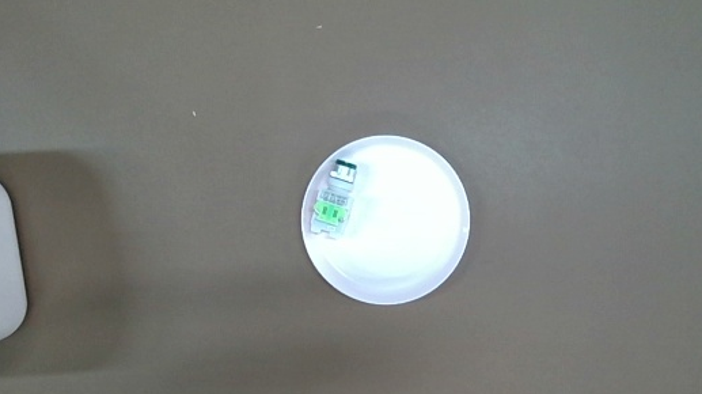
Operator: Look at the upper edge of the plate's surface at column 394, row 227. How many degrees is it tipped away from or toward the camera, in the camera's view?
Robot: Toward by 3°
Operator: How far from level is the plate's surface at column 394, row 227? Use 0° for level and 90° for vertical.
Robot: 1°
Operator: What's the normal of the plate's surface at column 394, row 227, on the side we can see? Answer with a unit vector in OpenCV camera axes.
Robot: (-0.11, -0.01, -0.99)
